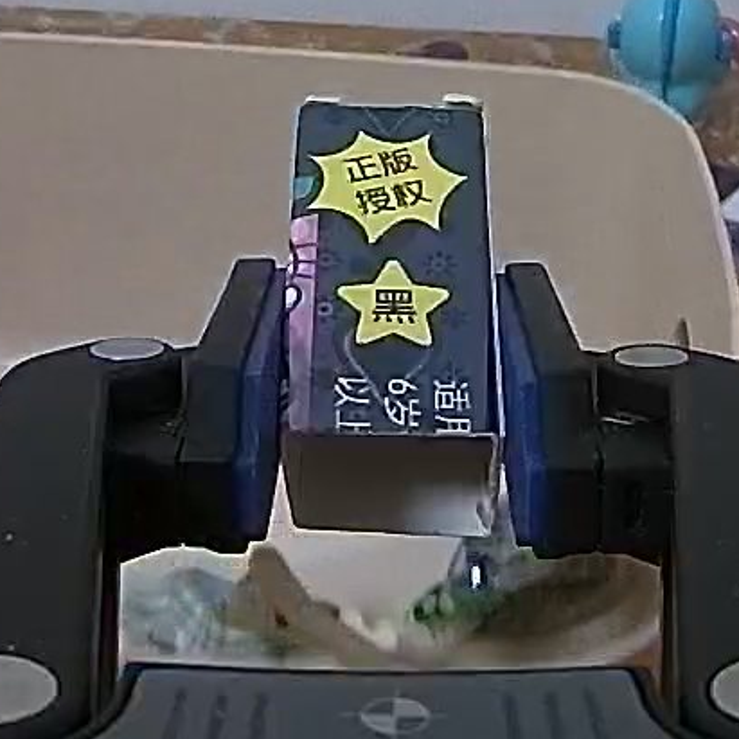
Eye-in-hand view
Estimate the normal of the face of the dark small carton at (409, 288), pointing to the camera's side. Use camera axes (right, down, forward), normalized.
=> [-0.05, -0.57, -0.82]
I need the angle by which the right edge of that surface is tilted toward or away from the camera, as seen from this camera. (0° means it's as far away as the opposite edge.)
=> 2 degrees toward.
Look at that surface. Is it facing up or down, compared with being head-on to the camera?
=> Up.
